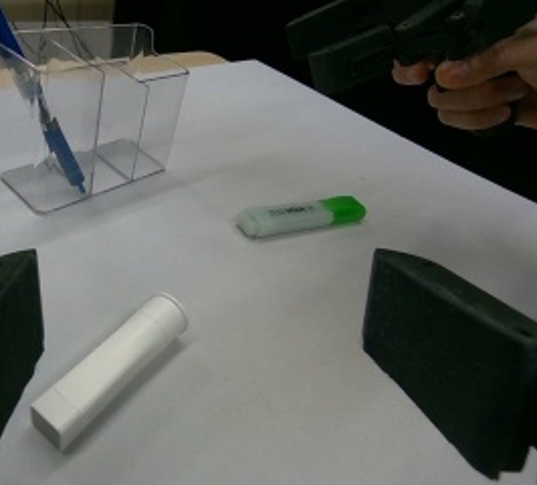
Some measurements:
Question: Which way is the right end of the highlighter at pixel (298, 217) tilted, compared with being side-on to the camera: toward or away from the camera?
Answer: away

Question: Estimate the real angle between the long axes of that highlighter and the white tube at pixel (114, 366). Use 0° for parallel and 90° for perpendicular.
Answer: 29 degrees

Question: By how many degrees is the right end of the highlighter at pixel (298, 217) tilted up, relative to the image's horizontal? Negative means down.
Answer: 9

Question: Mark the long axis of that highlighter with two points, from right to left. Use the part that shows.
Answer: (364, 207) and (237, 226)

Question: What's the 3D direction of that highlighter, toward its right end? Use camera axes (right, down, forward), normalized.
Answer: [0.78, -0.14, 0.61]

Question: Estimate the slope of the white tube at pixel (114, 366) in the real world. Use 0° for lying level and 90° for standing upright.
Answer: 4 degrees

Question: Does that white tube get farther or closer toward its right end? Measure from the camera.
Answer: farther

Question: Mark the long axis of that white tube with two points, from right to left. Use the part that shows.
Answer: (178, 304) and (43, 434)

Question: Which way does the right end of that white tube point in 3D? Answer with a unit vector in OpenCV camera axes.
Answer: [0.45, -0.48, 0.76]

